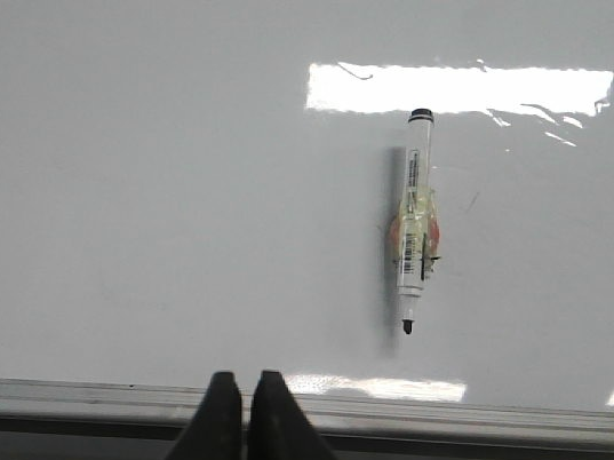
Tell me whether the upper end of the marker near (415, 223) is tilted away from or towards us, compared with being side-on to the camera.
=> Away.
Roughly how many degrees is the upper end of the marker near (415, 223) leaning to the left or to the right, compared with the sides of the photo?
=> Right by 3 degrees.
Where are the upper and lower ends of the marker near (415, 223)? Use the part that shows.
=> (421, 109) and (410, 333)
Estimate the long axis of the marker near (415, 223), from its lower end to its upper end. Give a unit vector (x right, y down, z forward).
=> (0.08, -0.96, 0.25)
